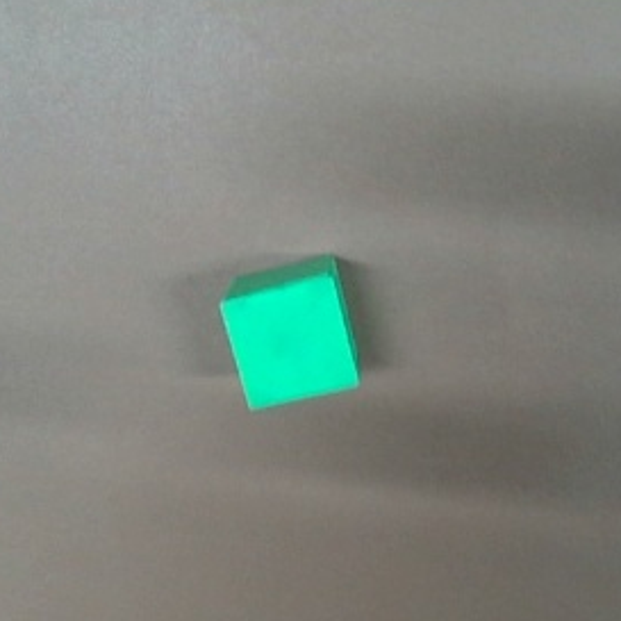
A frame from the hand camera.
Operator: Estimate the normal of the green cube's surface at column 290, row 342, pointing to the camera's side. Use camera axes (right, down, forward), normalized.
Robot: (-0.01, 0.23, -0.97)
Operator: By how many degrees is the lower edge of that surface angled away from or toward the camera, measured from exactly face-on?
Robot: Away from the camera by 15 degrees
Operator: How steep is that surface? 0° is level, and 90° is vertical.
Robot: 3 degrees
